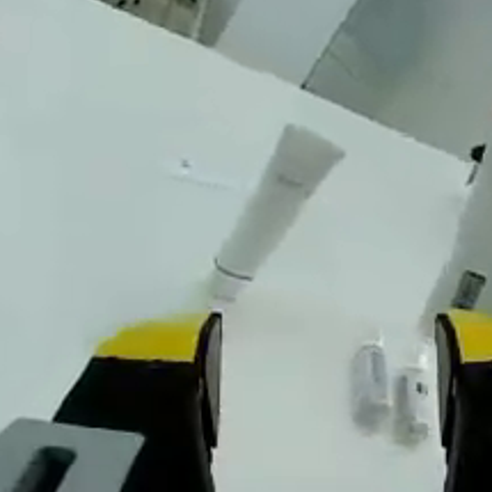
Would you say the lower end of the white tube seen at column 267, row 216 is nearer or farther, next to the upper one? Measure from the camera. Farther.
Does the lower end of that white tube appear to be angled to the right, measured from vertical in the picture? No.
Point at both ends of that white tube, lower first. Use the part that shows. column 216, row 297 and column 317, row 134
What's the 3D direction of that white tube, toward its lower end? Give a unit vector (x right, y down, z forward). x=-0.46, y=0.74, z=0.49
